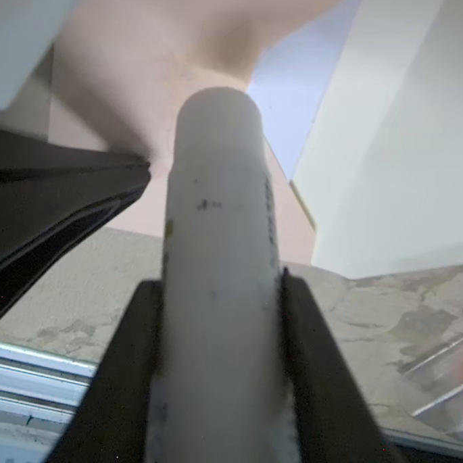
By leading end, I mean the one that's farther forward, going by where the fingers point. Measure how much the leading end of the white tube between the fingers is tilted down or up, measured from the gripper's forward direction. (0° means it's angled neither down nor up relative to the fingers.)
15° up.
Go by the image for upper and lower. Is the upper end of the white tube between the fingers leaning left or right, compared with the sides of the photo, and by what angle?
1° left.
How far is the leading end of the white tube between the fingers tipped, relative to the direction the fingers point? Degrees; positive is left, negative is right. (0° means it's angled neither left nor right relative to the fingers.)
0
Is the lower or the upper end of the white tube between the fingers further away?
The upper end.
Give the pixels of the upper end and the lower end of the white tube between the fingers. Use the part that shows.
(219, 88) and (224, 462)
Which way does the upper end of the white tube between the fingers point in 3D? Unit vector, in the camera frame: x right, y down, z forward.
x=-0.03, y=-0.88, z=0.47
